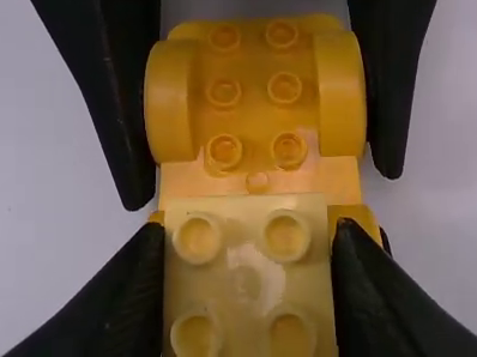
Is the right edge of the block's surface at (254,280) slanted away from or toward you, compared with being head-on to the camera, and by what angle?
3° toward me
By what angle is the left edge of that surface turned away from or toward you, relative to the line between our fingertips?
3° away from me
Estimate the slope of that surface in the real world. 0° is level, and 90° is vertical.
2°
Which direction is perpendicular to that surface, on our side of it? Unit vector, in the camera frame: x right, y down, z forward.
x=-0.08, y=-0.15, z=-0.99
